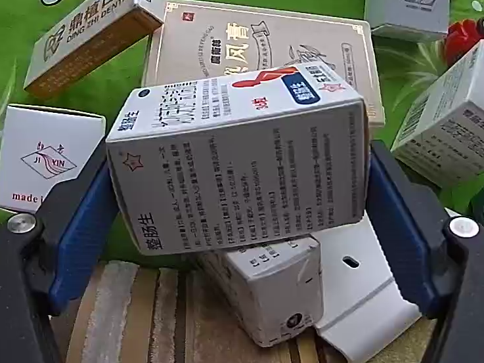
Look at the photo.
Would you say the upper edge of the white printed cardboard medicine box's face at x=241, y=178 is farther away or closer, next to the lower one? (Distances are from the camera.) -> closer
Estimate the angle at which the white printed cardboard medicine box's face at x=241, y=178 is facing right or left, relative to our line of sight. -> 6 deg right
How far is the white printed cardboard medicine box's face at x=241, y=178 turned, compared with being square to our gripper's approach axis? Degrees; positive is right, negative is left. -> 5
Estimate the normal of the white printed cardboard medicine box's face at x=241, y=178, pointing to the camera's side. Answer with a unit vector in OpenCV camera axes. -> x=0.09, y=0.50, z=-0.86
